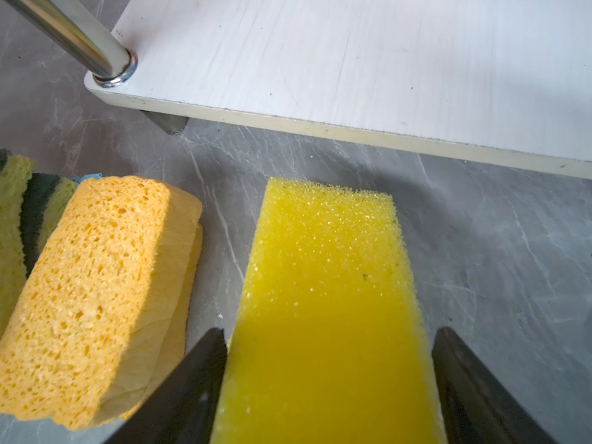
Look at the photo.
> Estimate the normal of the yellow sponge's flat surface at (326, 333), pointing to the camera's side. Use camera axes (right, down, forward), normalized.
[0.04, -0.68, -0.74]
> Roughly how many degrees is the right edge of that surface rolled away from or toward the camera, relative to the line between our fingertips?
Away from the camera by 7°.
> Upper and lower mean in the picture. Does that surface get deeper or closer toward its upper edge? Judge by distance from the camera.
Deeper.
